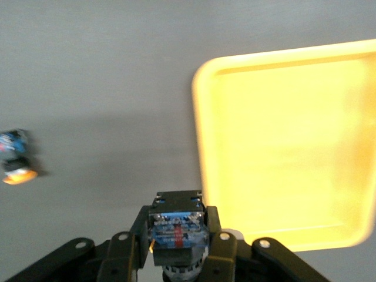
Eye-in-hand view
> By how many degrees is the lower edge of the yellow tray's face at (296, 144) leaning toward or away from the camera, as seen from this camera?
24° away from the camera
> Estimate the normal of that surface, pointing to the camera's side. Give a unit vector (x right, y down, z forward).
(-0.01, 0.36, -0.93)
